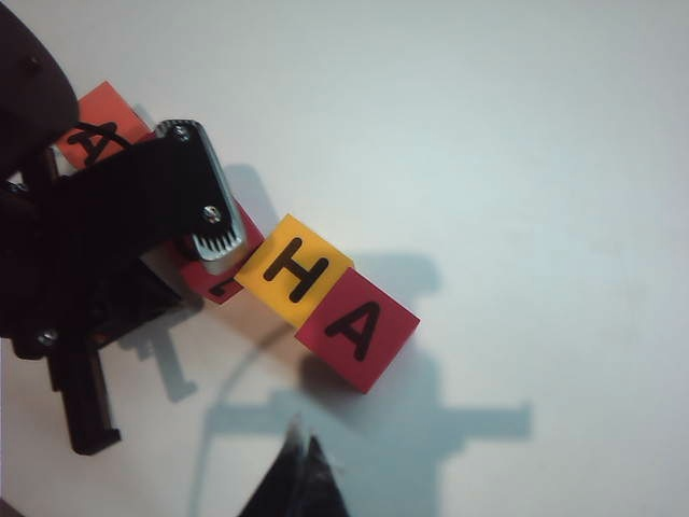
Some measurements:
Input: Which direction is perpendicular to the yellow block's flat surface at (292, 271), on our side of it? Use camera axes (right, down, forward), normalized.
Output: [-0.08, -0.26, -0.96]
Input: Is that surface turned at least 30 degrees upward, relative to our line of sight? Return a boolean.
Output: False
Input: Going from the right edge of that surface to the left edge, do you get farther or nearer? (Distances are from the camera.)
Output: Farther.
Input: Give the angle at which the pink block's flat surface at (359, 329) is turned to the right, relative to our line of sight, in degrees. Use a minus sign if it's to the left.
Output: -2
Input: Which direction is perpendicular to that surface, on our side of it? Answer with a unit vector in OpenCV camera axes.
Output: [-0.06, -0.24, -0.97]
